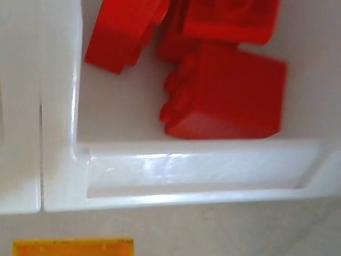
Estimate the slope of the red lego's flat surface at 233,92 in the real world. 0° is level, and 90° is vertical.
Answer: 4°
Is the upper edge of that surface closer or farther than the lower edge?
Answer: farther
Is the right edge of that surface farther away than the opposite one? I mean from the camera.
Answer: yes
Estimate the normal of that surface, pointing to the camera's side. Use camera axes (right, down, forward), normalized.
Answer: [0.33, -0.27, -0.90]
